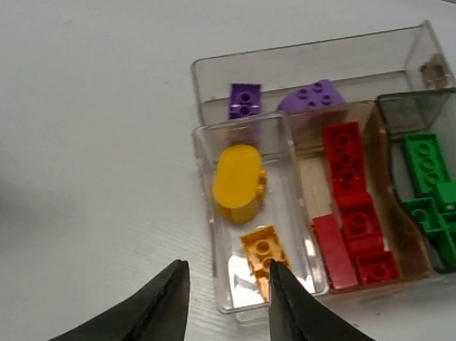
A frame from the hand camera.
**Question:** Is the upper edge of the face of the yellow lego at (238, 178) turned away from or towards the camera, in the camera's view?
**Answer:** Away.

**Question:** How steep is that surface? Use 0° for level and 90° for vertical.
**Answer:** 2°.

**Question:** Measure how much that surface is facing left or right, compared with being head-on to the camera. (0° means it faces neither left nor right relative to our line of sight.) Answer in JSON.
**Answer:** {"direction": "left", "degrees": 4}

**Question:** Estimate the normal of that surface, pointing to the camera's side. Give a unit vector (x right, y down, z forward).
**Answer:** x=-0.09, y=-0.47, z=-0.88

